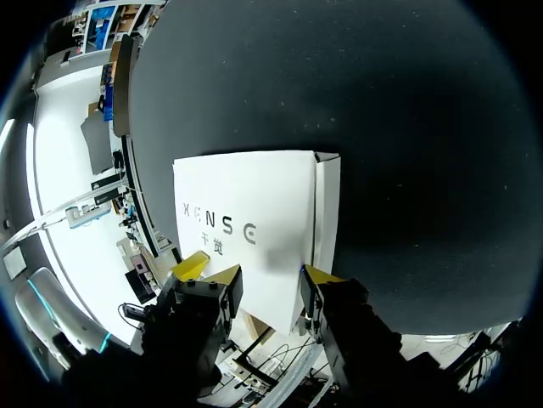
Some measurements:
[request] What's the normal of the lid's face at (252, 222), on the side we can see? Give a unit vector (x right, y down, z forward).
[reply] [-0.60, 0.15, -0.79]
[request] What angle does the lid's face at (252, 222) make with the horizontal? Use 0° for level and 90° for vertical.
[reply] 10°
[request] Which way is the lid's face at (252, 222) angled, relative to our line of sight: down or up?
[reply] down
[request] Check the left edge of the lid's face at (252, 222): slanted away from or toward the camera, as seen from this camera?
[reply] away from the camera
